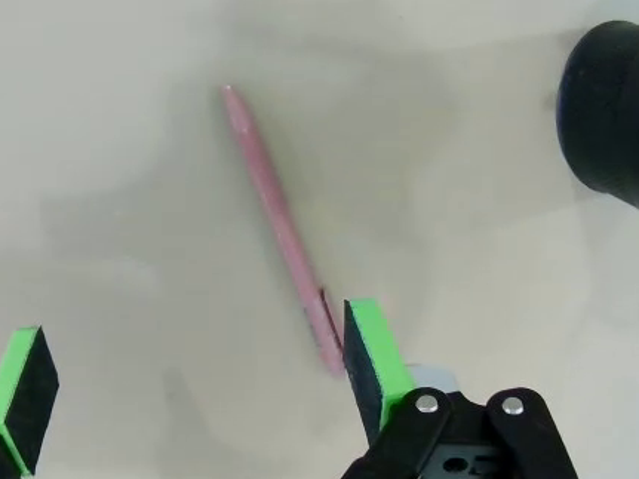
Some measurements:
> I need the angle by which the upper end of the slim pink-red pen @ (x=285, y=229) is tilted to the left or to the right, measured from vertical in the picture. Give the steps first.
Ends: upper (x=224, y=86); lower (x=342, y=374)
Result: left by 22°
